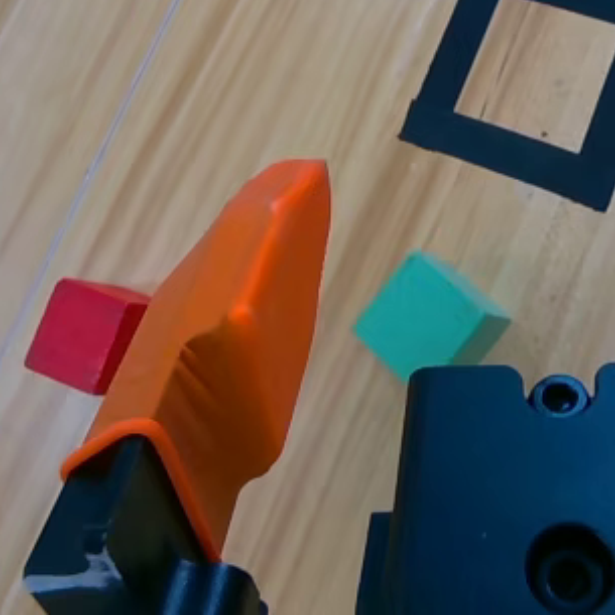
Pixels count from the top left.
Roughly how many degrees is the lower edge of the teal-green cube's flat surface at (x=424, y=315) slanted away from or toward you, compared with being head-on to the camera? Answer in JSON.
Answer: {"direction": "toward", "degrees": 5}
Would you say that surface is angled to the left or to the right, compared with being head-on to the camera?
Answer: Left.
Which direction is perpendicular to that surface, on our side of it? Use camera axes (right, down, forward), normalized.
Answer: (-0.48, -0.10, -0.87)
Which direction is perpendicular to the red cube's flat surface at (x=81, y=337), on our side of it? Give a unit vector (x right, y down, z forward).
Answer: (-0.49, -0.10, -0.87)
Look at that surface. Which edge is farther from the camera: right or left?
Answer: Left.
